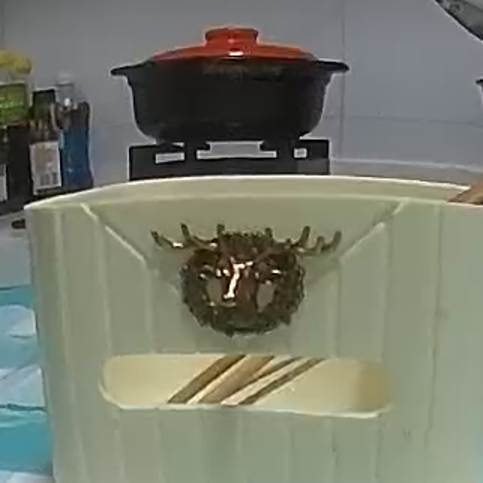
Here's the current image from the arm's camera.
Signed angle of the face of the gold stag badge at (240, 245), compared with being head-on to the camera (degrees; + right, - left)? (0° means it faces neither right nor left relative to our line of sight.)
-15
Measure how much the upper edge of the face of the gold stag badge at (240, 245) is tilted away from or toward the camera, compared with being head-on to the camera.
6 degrees toward the camera
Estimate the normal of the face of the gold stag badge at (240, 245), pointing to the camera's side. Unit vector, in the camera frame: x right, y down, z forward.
[-0.25, 0.10, -0.96]
